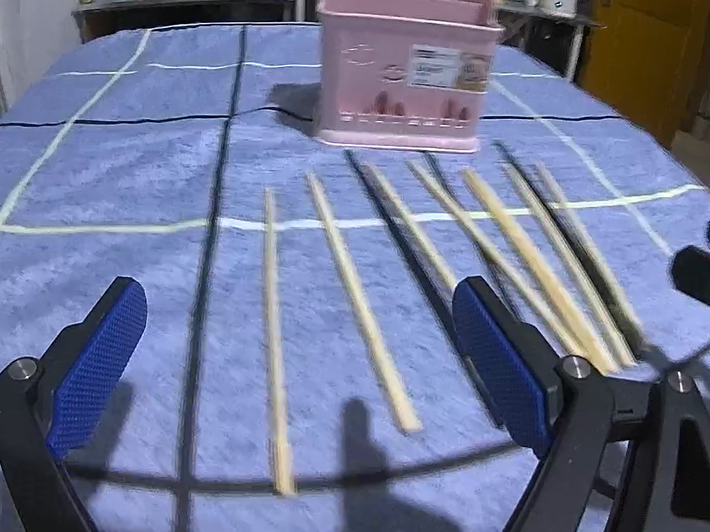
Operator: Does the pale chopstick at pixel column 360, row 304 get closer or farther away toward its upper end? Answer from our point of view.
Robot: Farther away.
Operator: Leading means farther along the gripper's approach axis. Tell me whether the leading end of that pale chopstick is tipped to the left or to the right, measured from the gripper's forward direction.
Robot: Left.
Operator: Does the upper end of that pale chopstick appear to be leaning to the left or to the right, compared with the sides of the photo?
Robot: Left.
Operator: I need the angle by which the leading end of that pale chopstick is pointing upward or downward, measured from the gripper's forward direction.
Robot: Up by 17°.
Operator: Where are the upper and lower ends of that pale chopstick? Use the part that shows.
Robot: column 309, row 173 and column 410, row 433
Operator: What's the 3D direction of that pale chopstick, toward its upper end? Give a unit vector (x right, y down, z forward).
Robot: x=-0.29, y=-0.71, z=0.64
